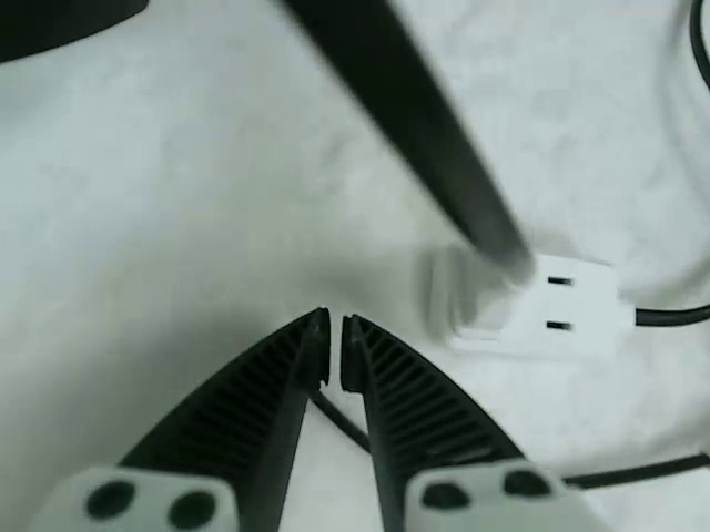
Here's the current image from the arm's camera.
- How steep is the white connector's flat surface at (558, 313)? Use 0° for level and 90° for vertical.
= 2°.
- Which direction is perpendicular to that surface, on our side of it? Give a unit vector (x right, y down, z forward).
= x=0.06, y=-0.17, z=-0.98
